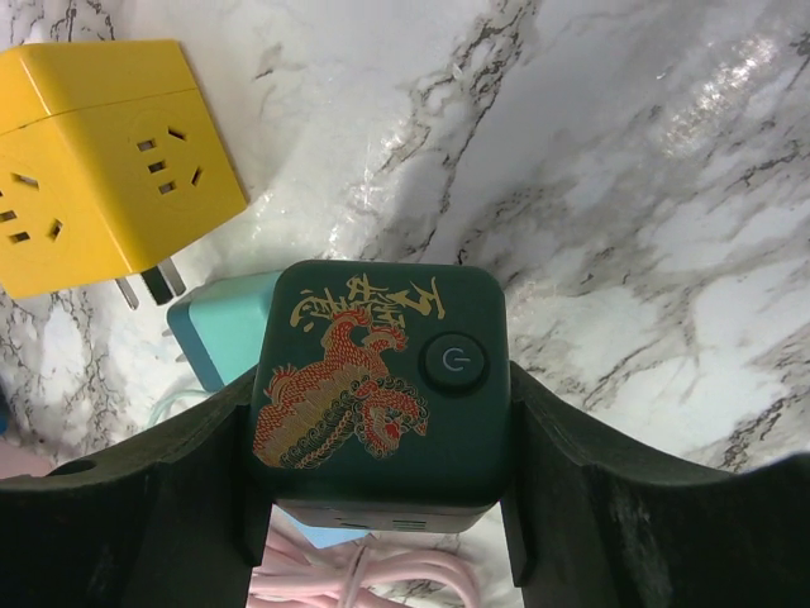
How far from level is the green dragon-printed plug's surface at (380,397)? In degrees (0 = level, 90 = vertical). 56°.
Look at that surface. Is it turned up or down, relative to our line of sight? Up.
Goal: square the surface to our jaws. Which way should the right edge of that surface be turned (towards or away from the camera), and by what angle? Turn it towards the camera by 2°.
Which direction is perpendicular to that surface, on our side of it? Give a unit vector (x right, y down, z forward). (0.02, -0.43, -0.90)
